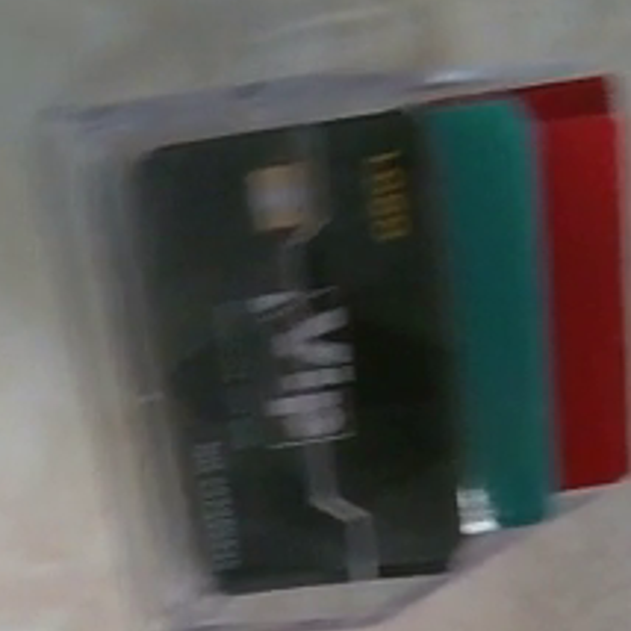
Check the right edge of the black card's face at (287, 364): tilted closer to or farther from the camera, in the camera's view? Closer.
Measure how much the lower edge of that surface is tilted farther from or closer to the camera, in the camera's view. Farther by 6 degrees.
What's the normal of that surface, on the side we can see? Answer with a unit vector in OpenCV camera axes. [-0.12, 0.07, -0.99]
